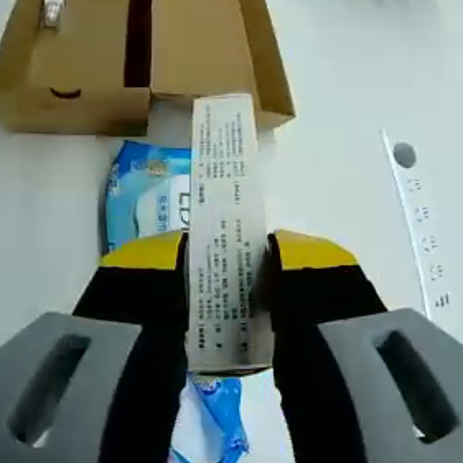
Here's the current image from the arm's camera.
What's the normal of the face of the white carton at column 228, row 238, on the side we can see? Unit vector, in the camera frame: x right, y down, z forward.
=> x=-0.02, y=-0.37, z=-0.93
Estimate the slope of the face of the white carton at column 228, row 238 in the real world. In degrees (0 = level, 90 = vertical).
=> 18°.
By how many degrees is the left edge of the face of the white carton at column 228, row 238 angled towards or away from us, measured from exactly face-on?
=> Away by 2°.
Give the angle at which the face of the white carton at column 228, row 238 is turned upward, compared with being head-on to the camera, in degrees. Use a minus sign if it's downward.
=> 21
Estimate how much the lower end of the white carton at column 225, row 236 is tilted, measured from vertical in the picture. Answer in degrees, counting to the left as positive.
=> 0
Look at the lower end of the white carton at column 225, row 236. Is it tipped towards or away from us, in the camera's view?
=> Towards.
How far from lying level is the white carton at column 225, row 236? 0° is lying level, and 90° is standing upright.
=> 11°.
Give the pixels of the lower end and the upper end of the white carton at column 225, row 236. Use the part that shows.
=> column 226, row 374 and column 224, row 94
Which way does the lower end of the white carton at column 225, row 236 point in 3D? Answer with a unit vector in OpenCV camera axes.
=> x=0.02, y=0.93, z=-0.38
